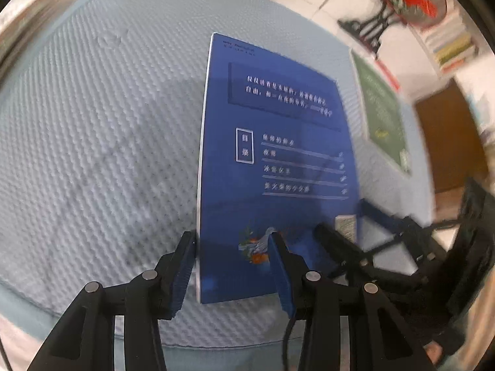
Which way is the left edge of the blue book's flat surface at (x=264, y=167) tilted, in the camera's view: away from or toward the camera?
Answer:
toward the camera
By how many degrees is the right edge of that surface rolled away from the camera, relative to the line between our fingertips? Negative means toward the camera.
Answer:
15
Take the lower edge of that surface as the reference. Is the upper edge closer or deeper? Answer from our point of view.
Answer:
deeper
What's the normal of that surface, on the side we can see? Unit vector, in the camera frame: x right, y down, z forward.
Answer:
(0.35, -0.18, -0.92)
